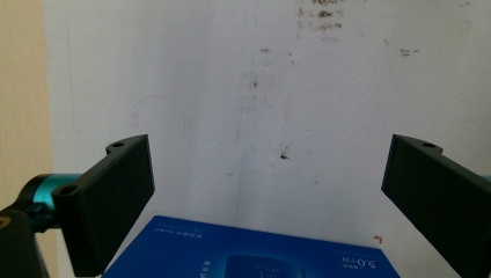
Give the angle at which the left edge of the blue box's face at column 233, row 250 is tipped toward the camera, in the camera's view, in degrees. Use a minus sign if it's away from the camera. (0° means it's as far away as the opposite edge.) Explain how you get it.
Normal (right, down, forward): x=0.11, y=-0.96, z=-0.26
Result: 8
